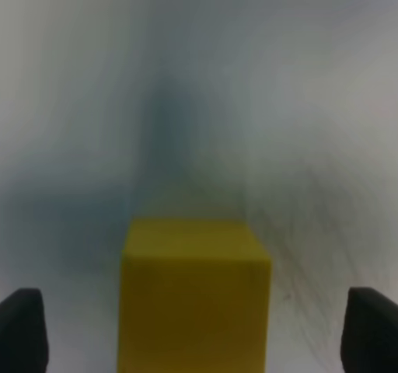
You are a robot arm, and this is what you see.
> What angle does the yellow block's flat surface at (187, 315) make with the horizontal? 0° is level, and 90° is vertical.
3°
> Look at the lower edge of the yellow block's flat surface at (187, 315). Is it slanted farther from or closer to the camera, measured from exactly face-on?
farther from the camera
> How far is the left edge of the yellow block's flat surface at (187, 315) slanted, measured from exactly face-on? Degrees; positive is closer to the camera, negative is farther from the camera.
3
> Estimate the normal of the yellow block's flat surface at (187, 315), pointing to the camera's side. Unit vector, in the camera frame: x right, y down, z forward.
(0.08, 0.12, -0.99)
